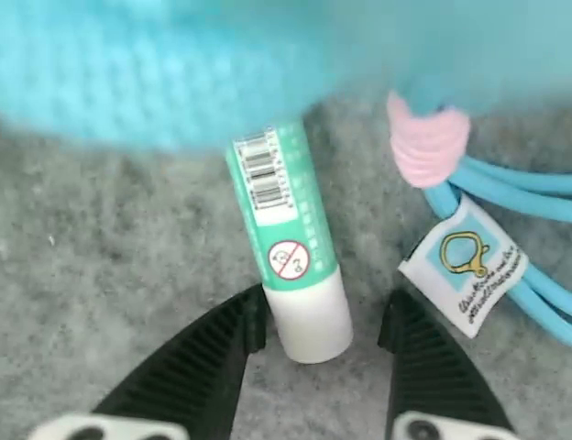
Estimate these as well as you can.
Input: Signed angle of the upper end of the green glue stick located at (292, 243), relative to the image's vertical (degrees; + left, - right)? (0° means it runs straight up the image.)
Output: 16
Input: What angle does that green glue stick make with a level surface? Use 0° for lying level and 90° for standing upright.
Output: 3 degrees
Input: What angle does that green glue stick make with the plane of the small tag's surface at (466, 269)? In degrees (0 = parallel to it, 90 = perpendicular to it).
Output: 0 degrees
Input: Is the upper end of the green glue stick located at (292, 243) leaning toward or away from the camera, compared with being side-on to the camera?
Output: Toward
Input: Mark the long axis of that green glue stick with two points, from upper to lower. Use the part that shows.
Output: (260, 130) and (325, 360)
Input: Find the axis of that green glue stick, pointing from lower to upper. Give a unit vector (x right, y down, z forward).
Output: x=-0.26, y=-0.92, z=-0.28
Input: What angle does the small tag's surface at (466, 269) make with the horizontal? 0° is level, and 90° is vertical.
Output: 4 degrees
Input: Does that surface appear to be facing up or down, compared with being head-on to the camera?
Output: Down
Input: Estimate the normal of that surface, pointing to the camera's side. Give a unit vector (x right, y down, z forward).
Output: x=0.00, y=0.28, z=-0.96
